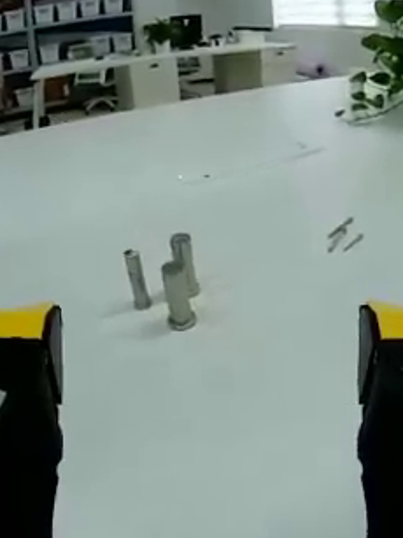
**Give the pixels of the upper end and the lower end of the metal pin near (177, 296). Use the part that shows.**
(170, 261) and (184, 330)

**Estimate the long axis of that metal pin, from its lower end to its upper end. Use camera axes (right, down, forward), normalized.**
(-0.10, -0.79, -0.60)

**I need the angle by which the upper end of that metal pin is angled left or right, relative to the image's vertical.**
11 degrees left

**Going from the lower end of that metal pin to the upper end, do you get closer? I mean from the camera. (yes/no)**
Yes

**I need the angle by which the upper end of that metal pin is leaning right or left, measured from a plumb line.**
1 degree left

